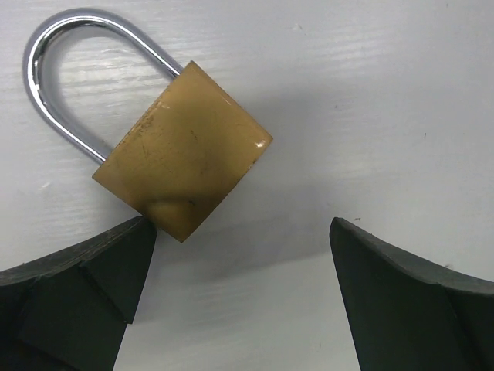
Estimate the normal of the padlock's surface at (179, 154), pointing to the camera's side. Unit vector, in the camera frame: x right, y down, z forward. [0.16, 0.24, -0.96]
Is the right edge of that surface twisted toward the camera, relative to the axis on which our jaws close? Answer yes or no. no
